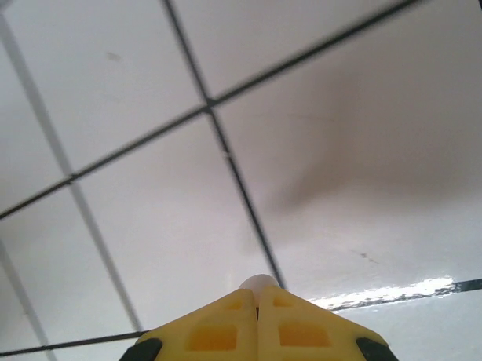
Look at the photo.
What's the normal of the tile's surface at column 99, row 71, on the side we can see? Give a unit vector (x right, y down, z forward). (-0.40, 0.20, -0.90)
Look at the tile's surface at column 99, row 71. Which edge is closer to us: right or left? the right edge
